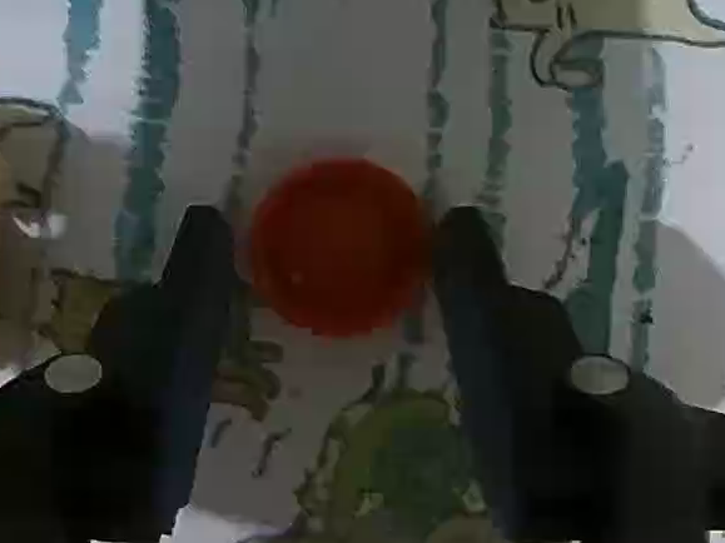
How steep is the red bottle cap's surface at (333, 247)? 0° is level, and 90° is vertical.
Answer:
8°
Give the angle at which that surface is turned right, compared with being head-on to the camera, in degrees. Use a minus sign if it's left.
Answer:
0
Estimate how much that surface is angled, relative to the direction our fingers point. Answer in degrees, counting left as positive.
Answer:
1
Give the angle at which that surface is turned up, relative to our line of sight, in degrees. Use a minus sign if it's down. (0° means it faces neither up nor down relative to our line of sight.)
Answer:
-10
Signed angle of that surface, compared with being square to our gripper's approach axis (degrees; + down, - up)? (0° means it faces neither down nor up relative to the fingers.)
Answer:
-21
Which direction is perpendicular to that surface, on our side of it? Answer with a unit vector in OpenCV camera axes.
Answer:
x=0.03, y=0.21, z=-0.98
